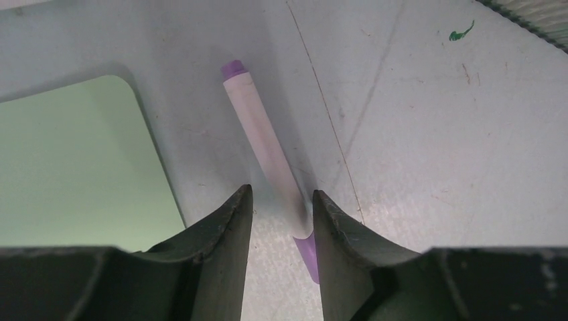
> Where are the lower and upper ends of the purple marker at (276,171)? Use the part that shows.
(324,281) and (230,62)
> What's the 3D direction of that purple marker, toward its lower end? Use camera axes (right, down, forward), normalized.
(0.37, 0.89, 0.28)
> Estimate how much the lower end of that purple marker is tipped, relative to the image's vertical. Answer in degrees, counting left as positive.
-23
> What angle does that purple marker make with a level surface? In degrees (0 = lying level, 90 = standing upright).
3 deg
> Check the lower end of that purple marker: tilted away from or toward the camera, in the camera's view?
away from the camera
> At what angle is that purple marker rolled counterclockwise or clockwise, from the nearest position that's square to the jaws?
counterclockwise by 25 deg
